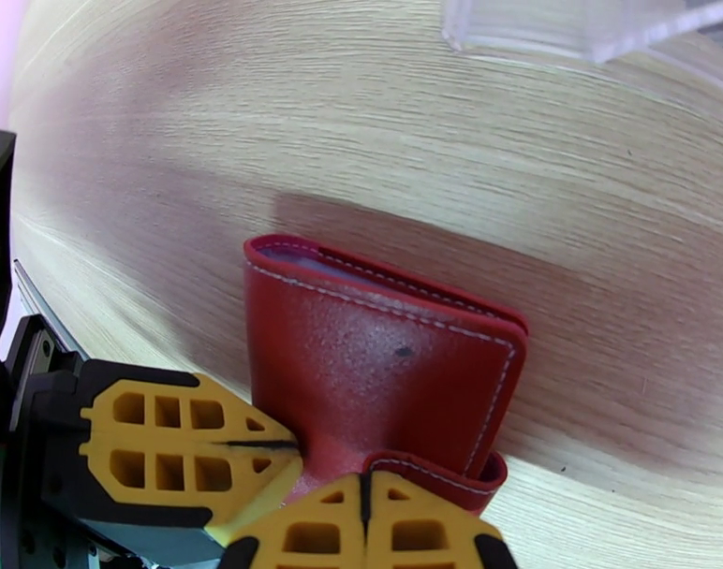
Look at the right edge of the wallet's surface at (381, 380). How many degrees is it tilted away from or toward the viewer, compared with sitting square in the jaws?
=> 30 degrees toward
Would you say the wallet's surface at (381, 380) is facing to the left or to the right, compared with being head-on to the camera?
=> left
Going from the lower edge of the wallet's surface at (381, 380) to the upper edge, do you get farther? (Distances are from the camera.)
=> no
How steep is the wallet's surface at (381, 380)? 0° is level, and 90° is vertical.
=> 1 degree
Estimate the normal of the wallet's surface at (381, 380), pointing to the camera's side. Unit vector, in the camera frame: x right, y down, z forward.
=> (-0.50, 0.29, -0.81)
